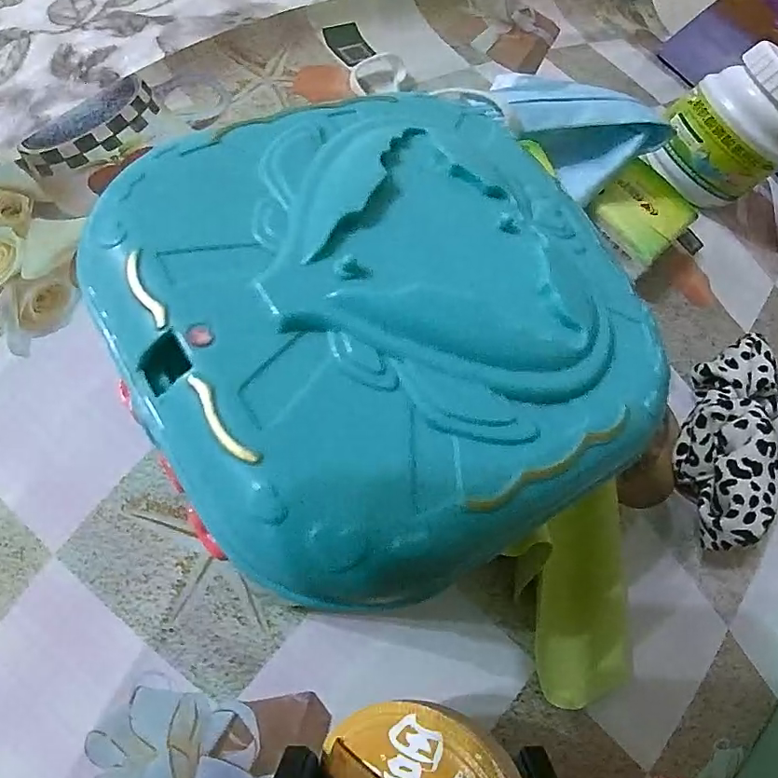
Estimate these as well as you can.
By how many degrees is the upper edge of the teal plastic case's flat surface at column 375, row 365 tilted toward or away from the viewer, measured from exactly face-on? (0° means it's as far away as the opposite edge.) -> away by 23°
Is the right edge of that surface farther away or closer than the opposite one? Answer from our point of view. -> farther away
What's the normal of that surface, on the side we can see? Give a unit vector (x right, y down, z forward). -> (0.25, -0.34, -0.91)
